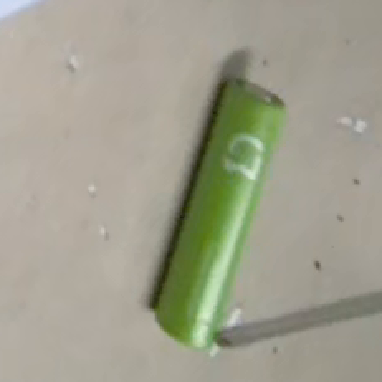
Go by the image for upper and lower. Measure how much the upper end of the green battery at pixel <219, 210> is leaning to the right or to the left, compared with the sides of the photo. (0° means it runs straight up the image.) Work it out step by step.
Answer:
Ends: upper <255, 85>; lower <181, 342>
Result: 16 degrees to the right.
